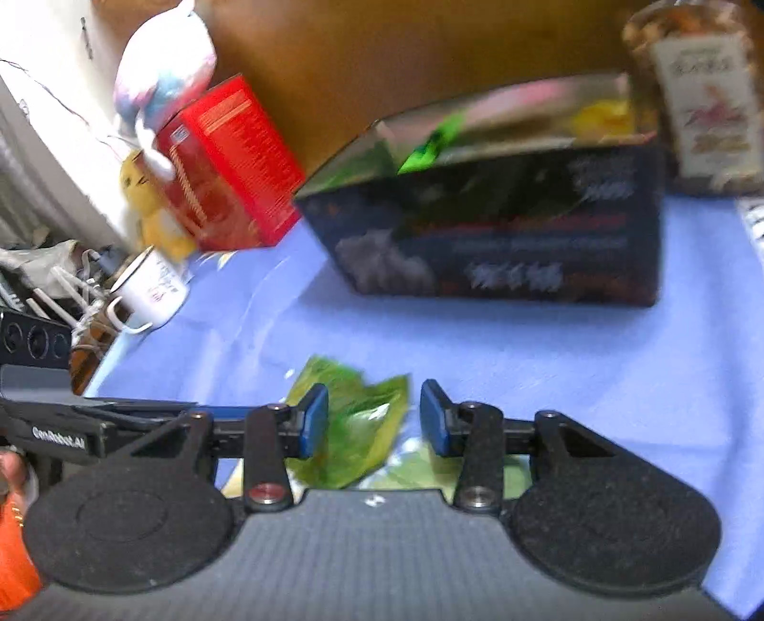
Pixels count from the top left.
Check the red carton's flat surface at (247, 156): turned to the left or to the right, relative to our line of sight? To the right.
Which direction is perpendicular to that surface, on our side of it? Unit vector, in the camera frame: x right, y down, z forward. (0.79, 0.09, -0.61)
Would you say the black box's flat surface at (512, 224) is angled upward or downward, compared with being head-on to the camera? Downward.
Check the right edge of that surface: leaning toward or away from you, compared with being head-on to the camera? Toward me.
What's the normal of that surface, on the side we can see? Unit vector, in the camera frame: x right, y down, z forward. (-0.46, 0.73, -0.50)
